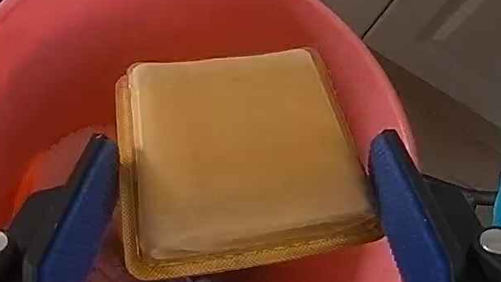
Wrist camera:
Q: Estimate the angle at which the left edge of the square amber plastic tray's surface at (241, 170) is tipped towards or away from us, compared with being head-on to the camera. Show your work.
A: Normal (right, down, forward): (0.03, -0.44, -0.90)
Result: 1 deg towards.
